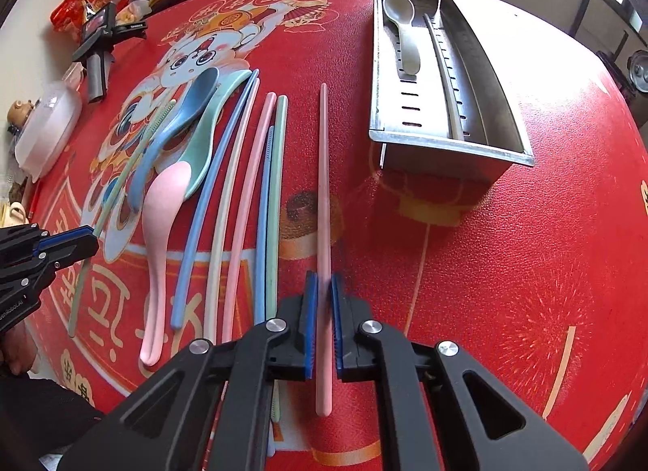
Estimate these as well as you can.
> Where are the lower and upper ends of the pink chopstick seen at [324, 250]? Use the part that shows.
[323, 416] and [323, 83]
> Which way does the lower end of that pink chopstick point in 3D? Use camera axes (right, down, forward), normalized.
x=0.00, y=0.95, z=-0.31
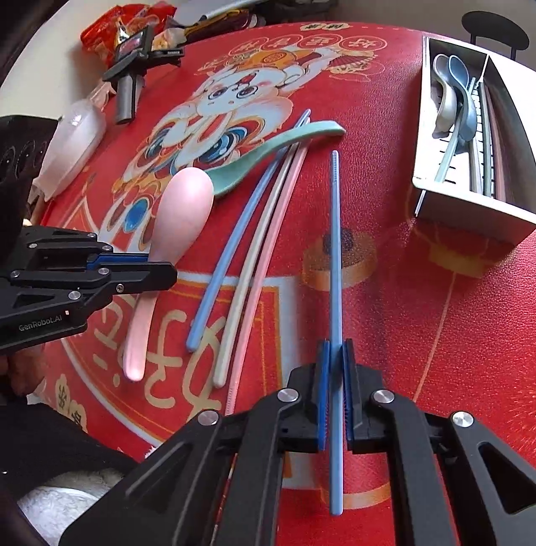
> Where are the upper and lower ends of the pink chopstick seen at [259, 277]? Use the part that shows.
[305, 143] and [227, 415]
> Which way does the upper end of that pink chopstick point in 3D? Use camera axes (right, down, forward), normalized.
x=0.27, y=-0.93, z=0.24
